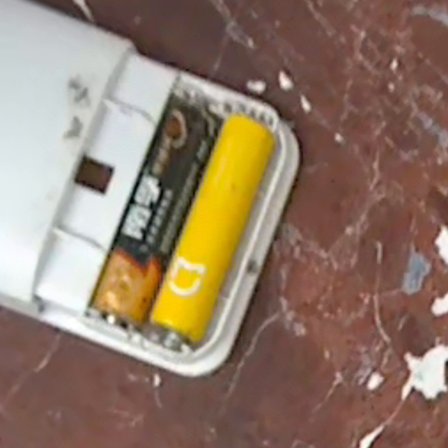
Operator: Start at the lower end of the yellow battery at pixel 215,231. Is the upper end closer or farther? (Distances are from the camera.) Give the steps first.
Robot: Ends: upper 255,121; lower 175,340
Axis, lower to upper (right, down, forward): [0.36, -0.89, 0.28]
Result: farther
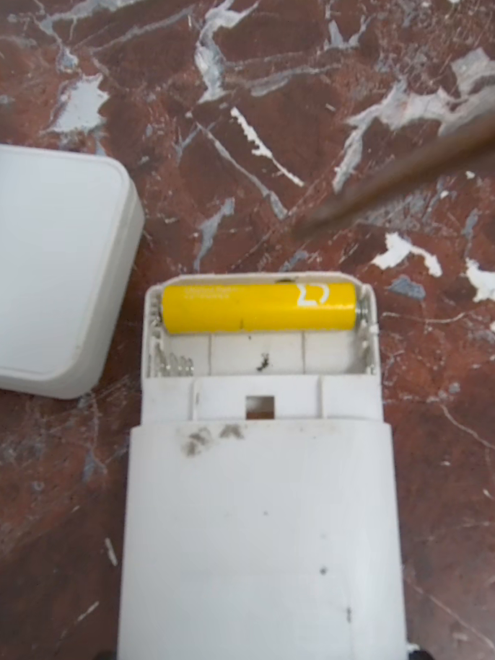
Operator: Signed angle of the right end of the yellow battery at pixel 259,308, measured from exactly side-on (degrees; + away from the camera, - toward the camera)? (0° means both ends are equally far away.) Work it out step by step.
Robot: Ends: right 357,305; left 161,311
Axis, left to right (right, down, forward): [0.99, -0.03, -0.11]
Result: -5
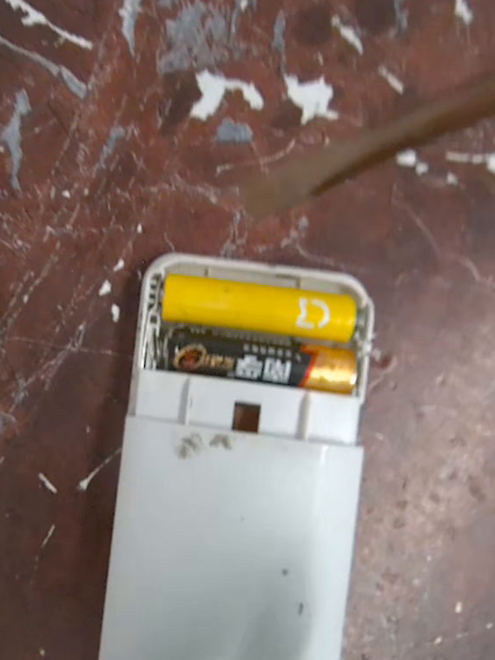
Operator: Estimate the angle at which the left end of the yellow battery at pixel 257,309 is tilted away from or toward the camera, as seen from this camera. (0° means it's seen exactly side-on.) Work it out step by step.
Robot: Ends: left 162,294; right 355,324
Axis, right to left (right, down, forward): [-0.98, -0.15, -0.10]
Result: toward by 7 degrees
